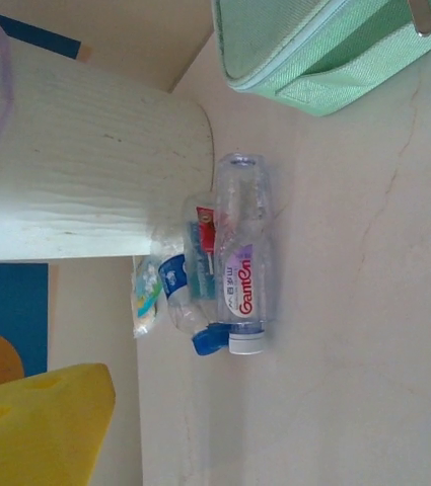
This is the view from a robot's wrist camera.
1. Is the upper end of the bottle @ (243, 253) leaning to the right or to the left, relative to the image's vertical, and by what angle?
1 degree to the left
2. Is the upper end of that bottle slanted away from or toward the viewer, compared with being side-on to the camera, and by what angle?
4 degrees away from the viewer
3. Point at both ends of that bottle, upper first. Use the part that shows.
(241, 154) and (245, 354)
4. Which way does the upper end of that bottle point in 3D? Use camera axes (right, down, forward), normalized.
x=-0.01, y=-1.00, z=0.09
